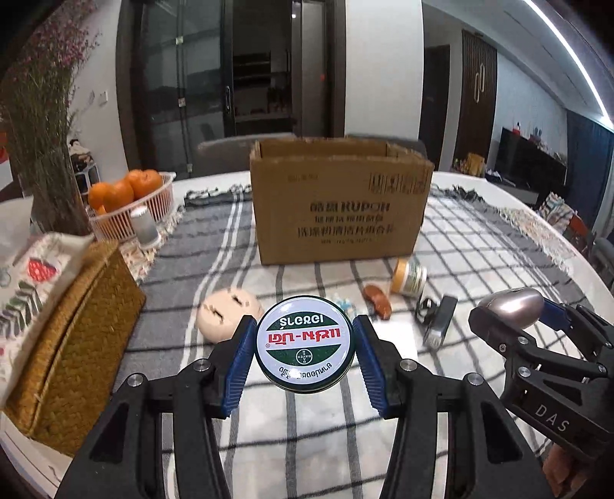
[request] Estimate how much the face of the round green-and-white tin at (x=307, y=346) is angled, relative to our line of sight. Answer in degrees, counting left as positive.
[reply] 5
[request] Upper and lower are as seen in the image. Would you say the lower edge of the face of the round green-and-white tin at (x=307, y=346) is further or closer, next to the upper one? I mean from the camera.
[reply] closer
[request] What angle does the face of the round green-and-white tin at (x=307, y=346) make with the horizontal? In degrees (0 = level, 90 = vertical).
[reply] 15 degrees
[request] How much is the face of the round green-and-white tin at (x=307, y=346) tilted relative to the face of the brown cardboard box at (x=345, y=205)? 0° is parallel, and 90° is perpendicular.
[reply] 77 degrees
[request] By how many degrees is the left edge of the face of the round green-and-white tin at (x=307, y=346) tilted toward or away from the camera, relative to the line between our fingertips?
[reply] away from the camera by 6 degrees
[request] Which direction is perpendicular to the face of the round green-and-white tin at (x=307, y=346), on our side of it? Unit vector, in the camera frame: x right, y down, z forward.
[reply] [-0.08, -0.64, -0.77]
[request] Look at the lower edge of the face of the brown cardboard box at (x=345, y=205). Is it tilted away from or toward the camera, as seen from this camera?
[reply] away from the camera
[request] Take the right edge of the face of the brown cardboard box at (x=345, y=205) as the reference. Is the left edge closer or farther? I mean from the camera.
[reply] closer
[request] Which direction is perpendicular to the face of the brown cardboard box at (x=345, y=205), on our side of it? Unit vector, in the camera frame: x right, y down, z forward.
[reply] [0.10, 0.60, -0.80]
